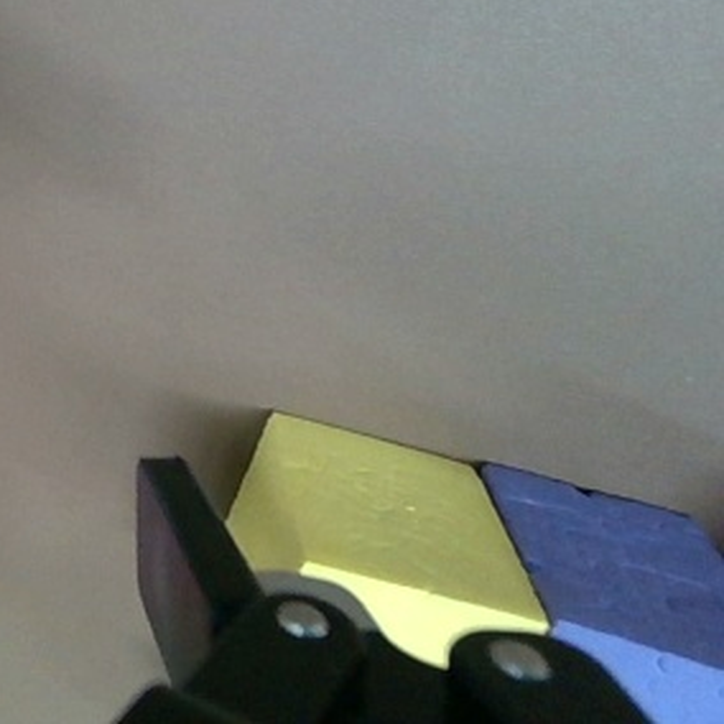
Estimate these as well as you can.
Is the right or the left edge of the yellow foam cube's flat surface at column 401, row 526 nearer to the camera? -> the left edge
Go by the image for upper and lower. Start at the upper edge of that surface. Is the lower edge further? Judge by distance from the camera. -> no
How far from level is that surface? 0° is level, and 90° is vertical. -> 88 deg
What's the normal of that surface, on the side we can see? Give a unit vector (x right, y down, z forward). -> (0.29, -0.84, -0.45)
